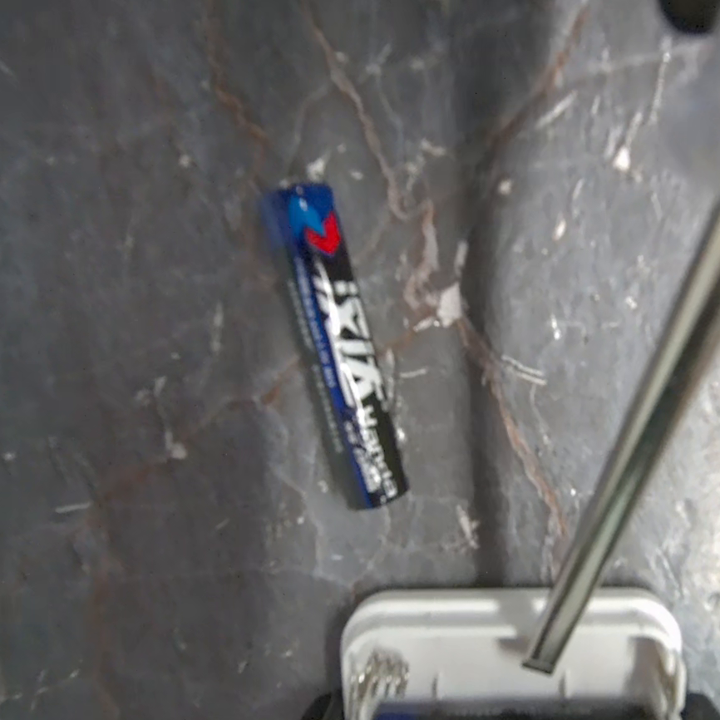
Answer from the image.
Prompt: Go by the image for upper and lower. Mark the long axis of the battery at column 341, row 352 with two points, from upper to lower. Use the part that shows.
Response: column 297, row 184 and column 381, row 505

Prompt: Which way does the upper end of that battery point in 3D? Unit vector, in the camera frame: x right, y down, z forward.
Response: [-0.25, -0.97, -0.06]

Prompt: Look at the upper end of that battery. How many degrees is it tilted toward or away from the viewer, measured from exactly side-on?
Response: 2 degrees toward

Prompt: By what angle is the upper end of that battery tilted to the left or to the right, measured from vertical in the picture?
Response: 15 degrees left

